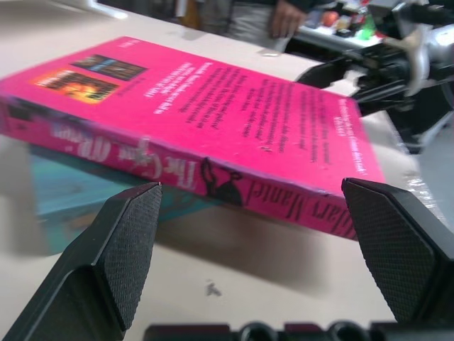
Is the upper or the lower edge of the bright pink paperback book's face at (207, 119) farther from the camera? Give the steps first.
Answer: Normal (right, down, forward): x=0.20, y=-0.77, z=-0.61
Result: The upper edge
